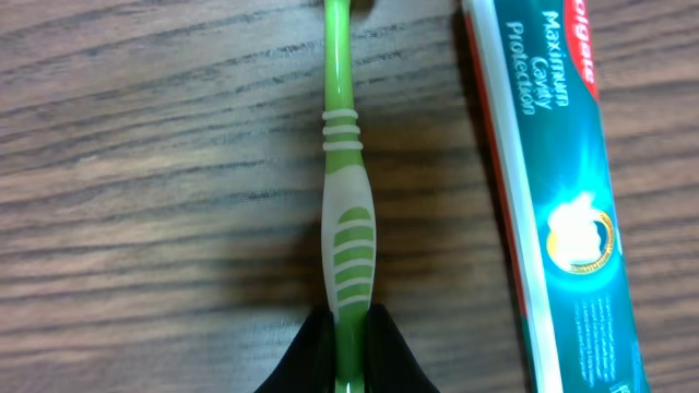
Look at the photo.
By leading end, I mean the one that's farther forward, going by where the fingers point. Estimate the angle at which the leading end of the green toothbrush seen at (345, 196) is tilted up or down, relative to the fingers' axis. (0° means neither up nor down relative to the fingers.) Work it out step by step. Ends: upper (335, 0); lower (354, 392)
Axis, lower to upper (right, down, forward): [-0.05, -1.00, -0.02]
Fingers: [0.00, -0.42, 0.91]
Result: Up by 66°.
